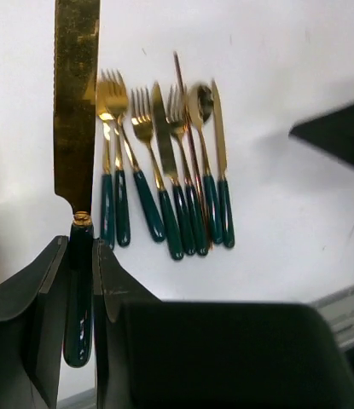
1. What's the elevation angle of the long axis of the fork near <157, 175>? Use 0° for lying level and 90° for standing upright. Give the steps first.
Ends: lower <180, 259>; upper <133, 89>
Axis, upper to lower (right, down, forward): [0.26, 0.96, 0.06]
Up: [0.48, -0.03, -0.88]
Result: 2°
